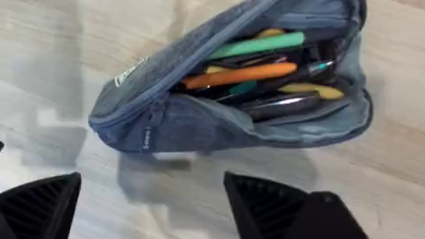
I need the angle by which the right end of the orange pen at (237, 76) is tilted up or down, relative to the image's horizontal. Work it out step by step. Ends: right (297, 67); left (182, 84)
Result: up by 8°
